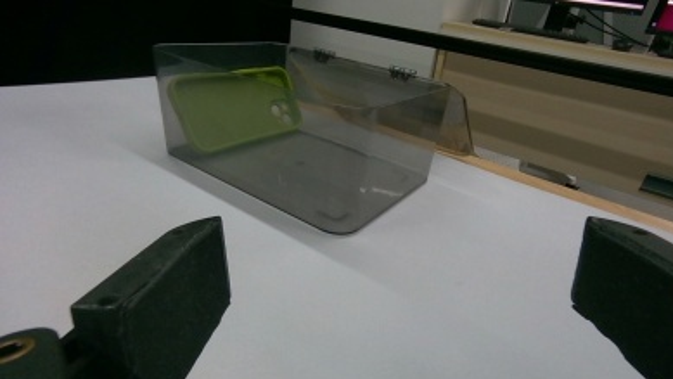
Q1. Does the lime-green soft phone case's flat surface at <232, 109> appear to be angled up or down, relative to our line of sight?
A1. down

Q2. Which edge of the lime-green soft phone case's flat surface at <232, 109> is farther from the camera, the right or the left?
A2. the left edge

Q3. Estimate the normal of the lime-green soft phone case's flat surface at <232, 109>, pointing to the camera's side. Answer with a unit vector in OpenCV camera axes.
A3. (-0.60, 0.32, -0.74)

